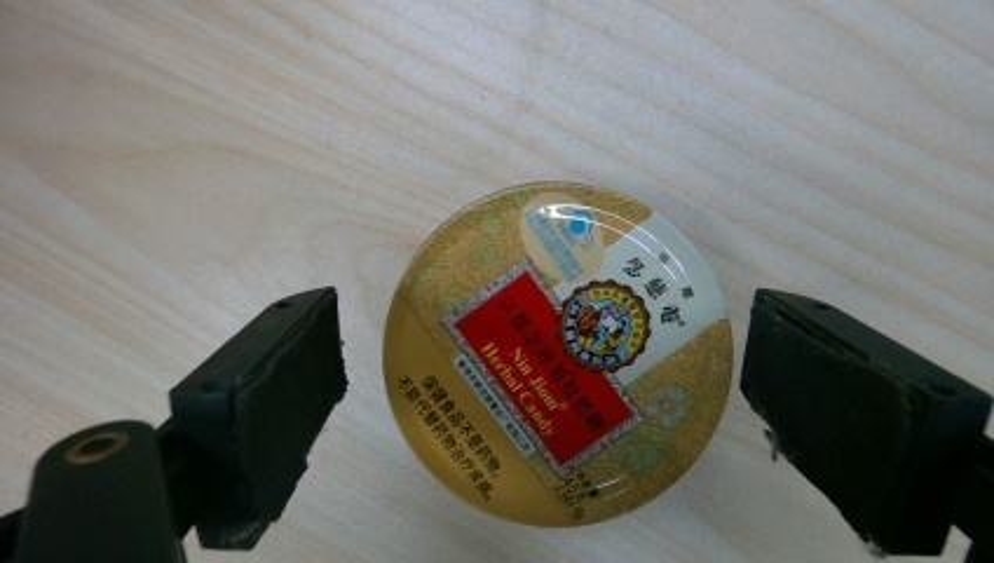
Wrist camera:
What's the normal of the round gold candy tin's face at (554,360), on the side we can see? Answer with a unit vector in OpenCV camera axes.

x=-0.03, y=0.08, z=-1.00

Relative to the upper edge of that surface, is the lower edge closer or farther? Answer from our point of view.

farther

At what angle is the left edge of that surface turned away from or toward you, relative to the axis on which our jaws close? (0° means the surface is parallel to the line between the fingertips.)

away from me by 2 deg

